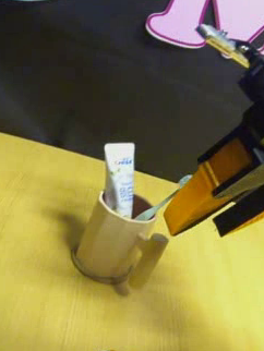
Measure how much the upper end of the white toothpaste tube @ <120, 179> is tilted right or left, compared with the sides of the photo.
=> 0 deg
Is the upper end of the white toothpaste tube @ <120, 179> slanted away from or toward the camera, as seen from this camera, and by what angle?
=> Away by 6 deg
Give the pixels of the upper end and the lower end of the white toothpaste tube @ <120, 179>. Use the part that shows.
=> <119, 143> and <119, 216>
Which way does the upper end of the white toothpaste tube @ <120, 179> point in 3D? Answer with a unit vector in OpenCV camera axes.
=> (0.00, -0.99, 0.12)
